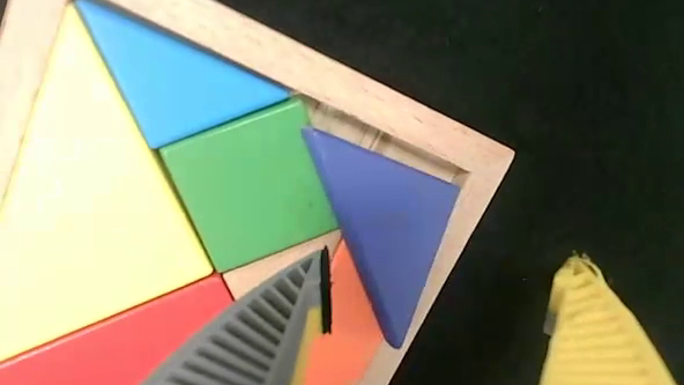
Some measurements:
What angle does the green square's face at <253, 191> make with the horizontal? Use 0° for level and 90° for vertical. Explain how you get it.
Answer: Normal (right, down, forward): [0.17, 0.32, -0.93]
Up: [0.20, 0.31, -0.93]
Result: 2 degrees
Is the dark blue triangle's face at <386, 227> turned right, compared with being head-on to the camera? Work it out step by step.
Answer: Normal (right, down, forward): [0.21, 0.32, -0.93]
Result: yes
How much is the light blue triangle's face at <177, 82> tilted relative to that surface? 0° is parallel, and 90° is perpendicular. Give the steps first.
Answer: Normal (right, down, forward): [0.17, 0.32, -0.93]
Other normal: [0.21, 0.32, -0.93]
Result: 2 degrees
